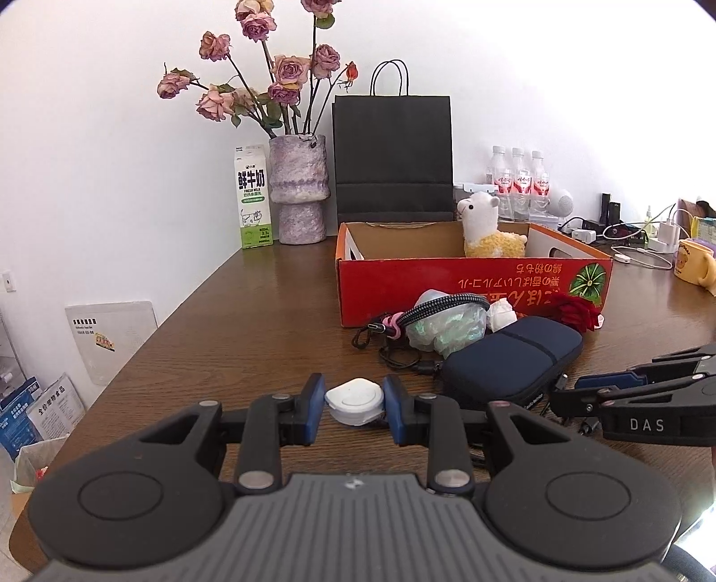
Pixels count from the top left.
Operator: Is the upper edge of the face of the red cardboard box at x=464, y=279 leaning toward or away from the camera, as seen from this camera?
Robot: Toward
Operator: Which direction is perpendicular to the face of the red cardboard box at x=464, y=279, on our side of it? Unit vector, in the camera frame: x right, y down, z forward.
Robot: (0.01, 0.38, -0.93)
